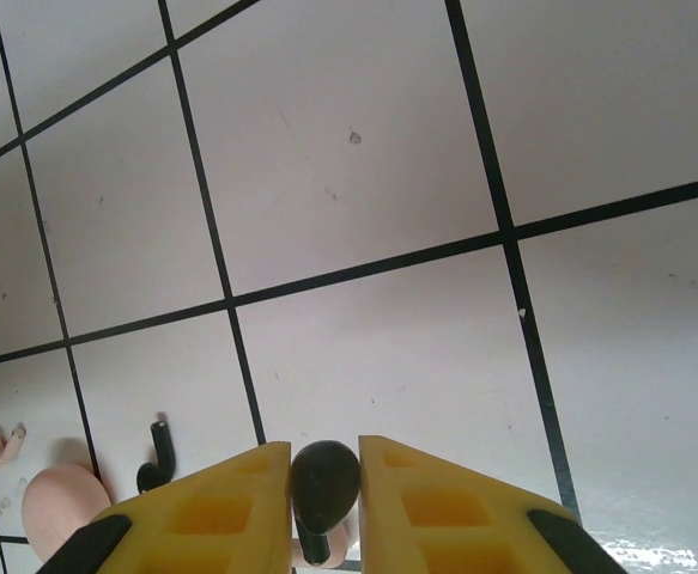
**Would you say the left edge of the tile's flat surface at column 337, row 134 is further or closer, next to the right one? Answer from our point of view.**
Further

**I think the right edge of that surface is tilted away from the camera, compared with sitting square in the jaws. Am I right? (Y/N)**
N

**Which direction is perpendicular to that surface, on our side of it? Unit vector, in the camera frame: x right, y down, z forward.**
(-0.38, 0.09, -0.92)

